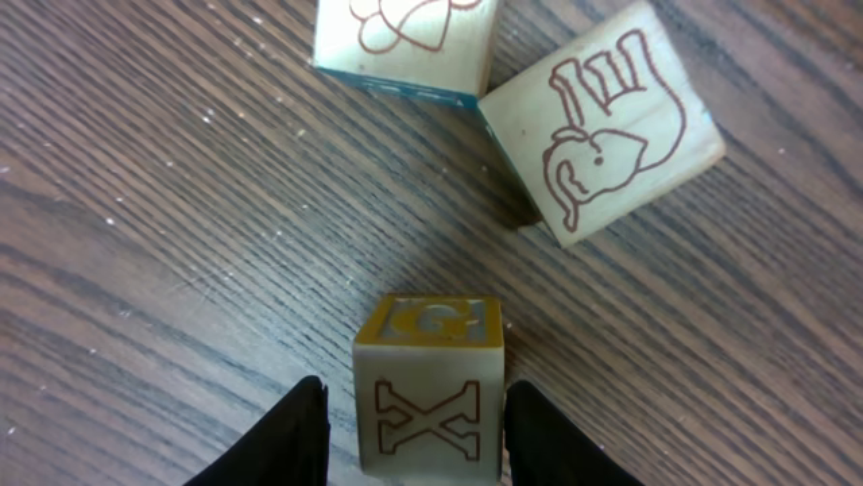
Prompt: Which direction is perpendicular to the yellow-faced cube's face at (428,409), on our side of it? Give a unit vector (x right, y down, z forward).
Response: (-0.09, 0.16, -0.98)

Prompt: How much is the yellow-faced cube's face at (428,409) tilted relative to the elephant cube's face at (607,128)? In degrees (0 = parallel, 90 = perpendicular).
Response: 3 degrees.

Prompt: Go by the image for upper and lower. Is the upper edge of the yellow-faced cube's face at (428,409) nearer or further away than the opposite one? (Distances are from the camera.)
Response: Nearer.

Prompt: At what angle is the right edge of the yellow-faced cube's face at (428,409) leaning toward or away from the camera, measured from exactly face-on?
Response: 6 degrees toward the camera.

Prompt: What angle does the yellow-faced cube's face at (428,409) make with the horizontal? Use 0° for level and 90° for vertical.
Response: 4 degrees.

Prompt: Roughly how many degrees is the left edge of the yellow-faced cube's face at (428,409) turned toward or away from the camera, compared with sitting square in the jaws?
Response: 5 degrees away from the camera.

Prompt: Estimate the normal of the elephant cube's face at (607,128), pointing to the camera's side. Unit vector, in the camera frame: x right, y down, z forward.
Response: (-0.12, 0.20, -0.97)

